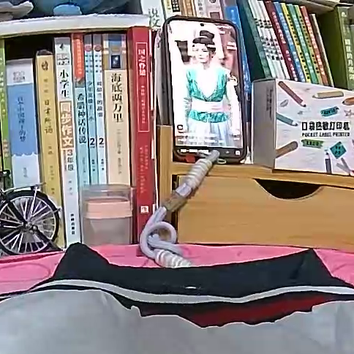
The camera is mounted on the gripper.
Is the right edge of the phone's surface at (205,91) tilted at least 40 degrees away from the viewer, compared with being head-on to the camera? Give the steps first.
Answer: Normal (right, down, forward): x=0.27, y=-0.16, z=-0.95
Result: No
